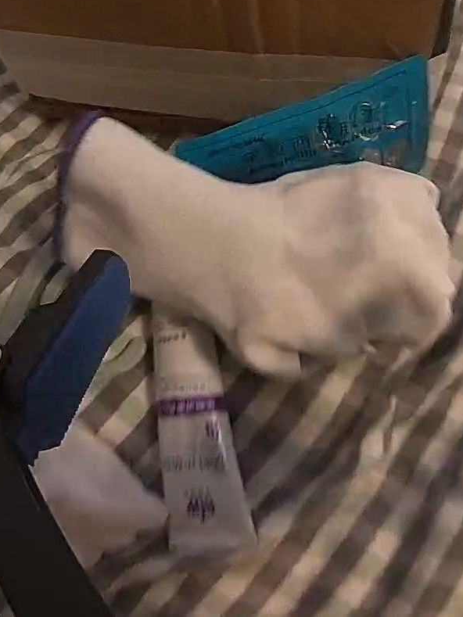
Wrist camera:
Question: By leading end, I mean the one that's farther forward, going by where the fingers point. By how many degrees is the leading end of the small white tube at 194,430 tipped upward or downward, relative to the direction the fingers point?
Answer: up by 37 degrees

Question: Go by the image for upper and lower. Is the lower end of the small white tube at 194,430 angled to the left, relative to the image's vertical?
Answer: nope

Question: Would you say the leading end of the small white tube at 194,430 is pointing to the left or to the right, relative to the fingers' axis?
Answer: left

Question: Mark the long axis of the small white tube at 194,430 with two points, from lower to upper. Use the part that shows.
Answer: 215,553 and 179,304

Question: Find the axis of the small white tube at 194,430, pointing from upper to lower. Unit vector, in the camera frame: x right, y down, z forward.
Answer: x=0.11, y=0.95, z=-0.30

